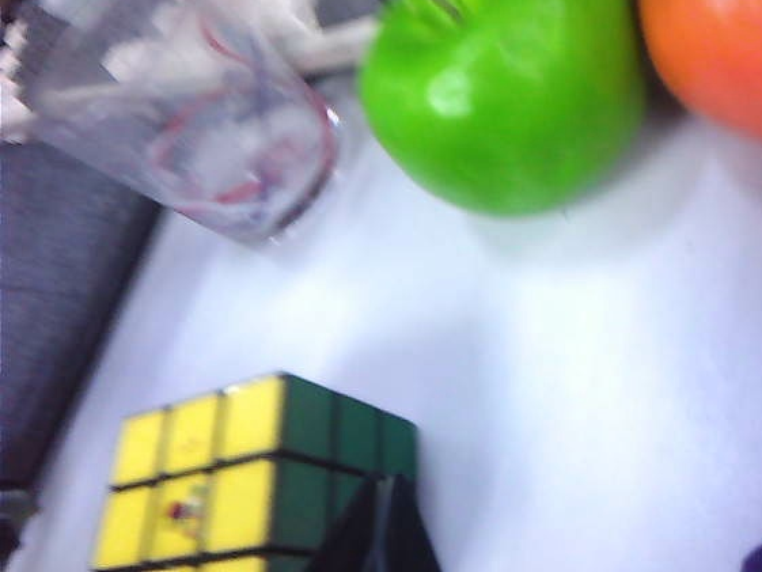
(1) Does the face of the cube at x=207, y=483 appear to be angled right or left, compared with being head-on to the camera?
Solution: left
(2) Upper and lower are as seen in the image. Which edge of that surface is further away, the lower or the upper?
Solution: upper
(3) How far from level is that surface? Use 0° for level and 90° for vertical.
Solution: 1 degree
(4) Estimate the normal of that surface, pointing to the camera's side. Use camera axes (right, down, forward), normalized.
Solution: (-0.59, -0.38, -0.71)
